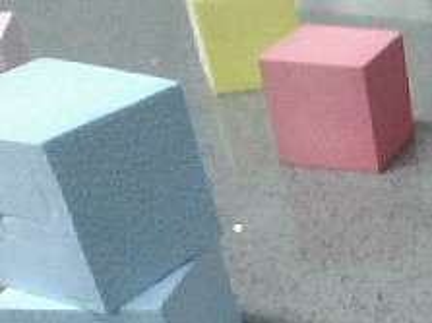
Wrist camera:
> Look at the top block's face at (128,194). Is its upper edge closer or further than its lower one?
Closer
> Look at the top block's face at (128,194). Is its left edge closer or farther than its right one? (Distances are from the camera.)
Closer
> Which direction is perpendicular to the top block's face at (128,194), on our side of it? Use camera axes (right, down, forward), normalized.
(0.73, 0.14, -0.67)
